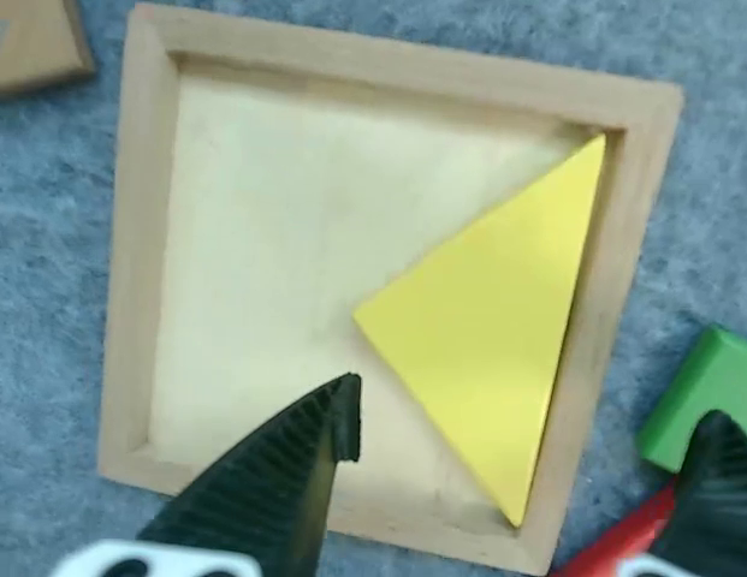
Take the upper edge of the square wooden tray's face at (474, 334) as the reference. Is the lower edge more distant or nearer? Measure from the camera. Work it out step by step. Normal (right, down, forward): [-0.22, 0.13, -0.97]
Result: More distant.
